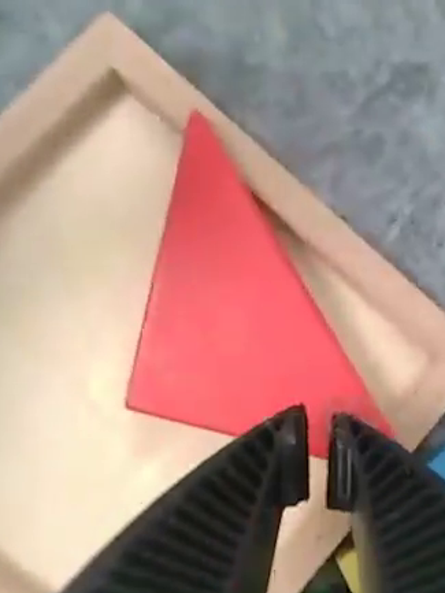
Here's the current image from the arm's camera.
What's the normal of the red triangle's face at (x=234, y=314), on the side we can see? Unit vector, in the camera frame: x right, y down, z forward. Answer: (-0.09, -0.07, -0.99)
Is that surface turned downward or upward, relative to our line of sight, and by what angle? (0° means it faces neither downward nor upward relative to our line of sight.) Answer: Up by 2 degrees
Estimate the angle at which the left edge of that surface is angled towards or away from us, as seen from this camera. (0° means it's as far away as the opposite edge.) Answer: Away by 4 degrees
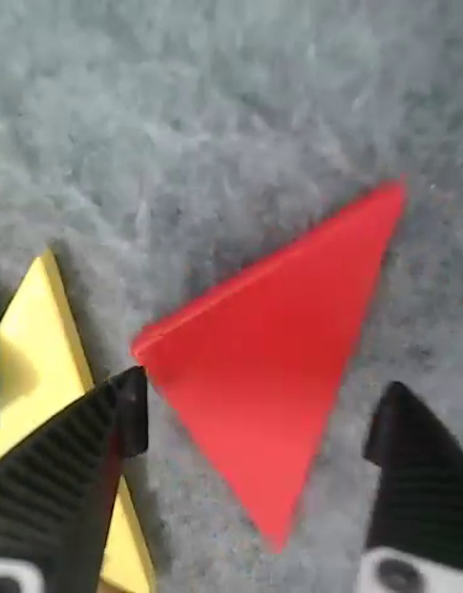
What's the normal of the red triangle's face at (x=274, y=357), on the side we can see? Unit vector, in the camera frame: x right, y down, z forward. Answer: (0.12, 0.36, -0.93)
